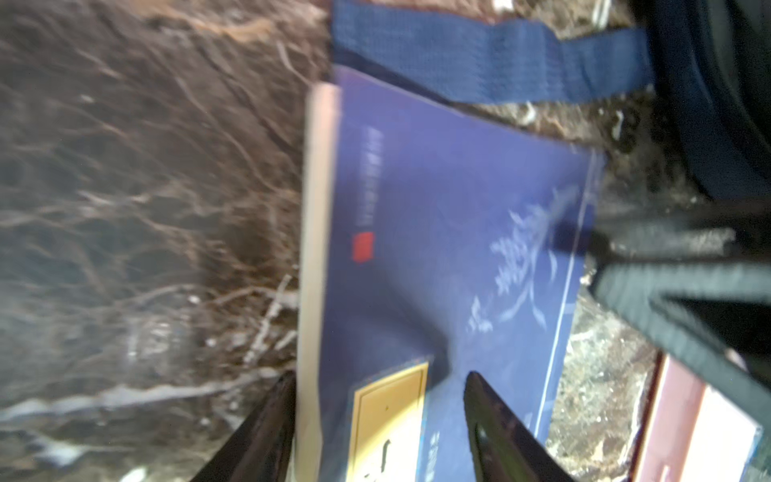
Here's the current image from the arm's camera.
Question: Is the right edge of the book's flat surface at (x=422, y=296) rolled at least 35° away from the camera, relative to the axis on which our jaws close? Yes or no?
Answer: no

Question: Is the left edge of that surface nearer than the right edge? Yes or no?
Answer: yes

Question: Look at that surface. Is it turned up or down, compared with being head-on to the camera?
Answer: down

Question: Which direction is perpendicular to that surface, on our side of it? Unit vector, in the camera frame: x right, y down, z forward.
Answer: [0.41, 0.15, -0.90]

